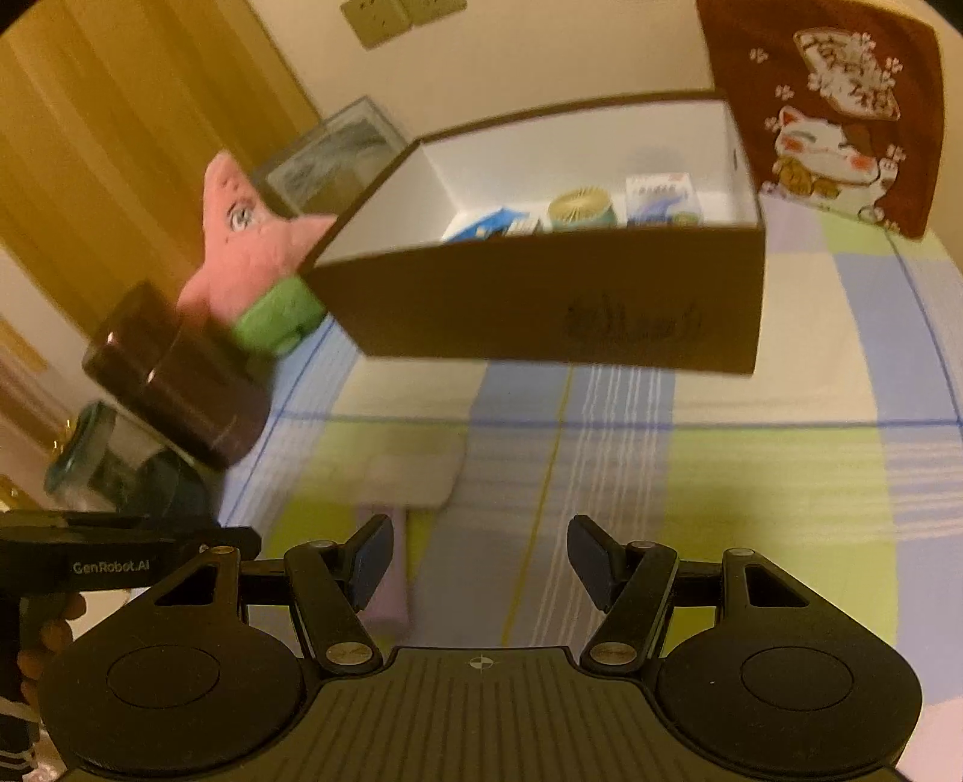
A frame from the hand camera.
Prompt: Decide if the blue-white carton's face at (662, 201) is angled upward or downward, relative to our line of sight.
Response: upward

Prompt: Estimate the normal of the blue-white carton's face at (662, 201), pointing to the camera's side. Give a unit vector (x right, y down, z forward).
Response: x=-0.33, y=-0.59, z=-0.74

